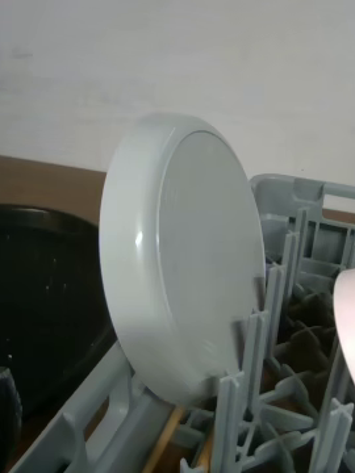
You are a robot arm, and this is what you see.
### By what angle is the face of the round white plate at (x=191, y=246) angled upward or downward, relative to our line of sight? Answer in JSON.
{"direction": "up", "degrees": 7}

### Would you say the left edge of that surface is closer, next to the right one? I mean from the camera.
yes

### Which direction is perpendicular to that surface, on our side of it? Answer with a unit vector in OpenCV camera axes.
(0.86, -0.07, -0.50)

